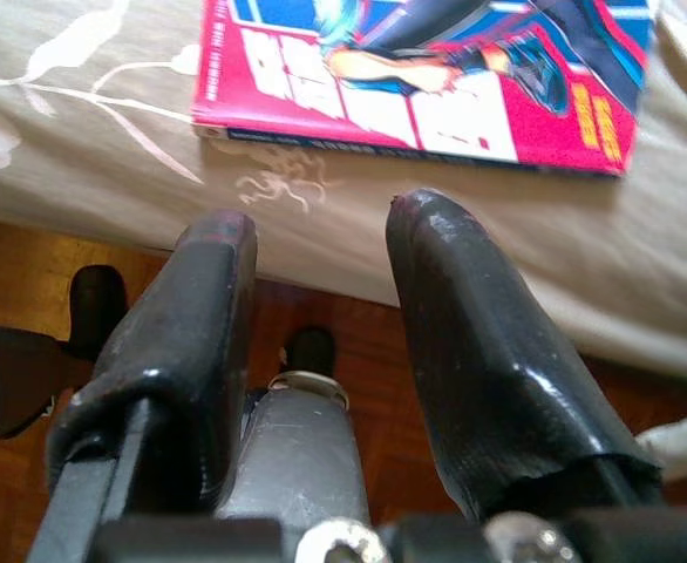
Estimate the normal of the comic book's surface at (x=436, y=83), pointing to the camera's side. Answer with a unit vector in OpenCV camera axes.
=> [0.02, 0.05, -1.00]
